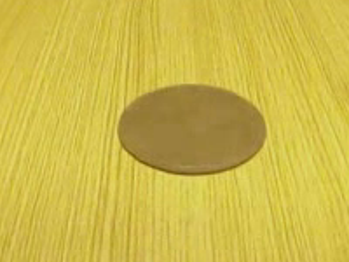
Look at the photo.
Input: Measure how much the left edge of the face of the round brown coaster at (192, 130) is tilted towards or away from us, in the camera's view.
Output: 3° towards
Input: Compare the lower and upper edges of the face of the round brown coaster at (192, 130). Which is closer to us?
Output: lower
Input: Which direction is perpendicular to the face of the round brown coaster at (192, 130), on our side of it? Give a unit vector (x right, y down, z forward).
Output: (0.01, -0.75, -0.66)
